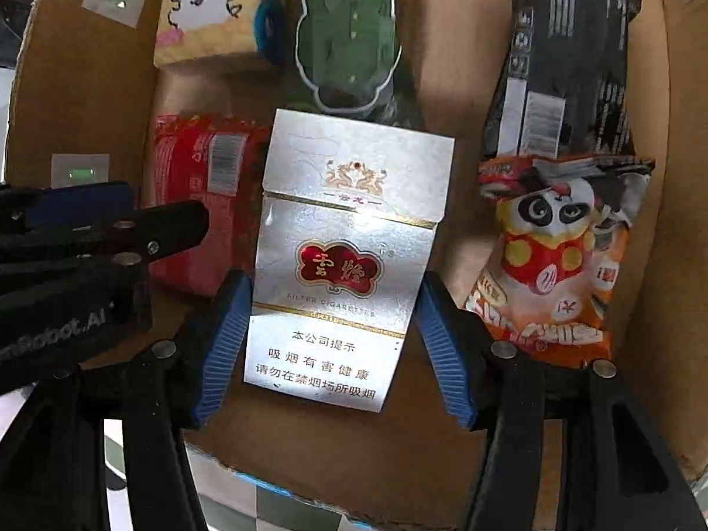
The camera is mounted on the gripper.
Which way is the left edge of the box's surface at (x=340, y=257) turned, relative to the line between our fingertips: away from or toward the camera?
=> away
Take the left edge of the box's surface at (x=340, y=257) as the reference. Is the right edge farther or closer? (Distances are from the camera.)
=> closer
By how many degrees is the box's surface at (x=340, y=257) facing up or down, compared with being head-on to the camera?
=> down by 18 degrees
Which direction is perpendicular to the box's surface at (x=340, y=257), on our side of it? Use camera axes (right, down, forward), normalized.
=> (-0.10, 0.33, -0.94)
